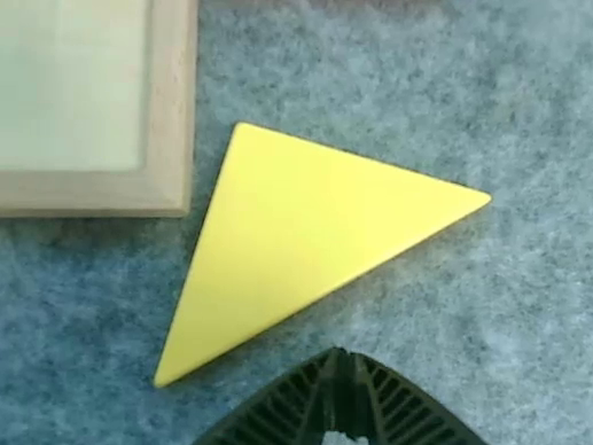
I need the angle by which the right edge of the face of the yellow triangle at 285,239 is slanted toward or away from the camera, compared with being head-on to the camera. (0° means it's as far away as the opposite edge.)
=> Toward by 7 degrees
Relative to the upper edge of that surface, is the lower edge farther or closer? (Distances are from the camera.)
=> Closer
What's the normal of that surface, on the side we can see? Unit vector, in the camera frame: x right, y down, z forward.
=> [-0.11, -0.24, -0.97]
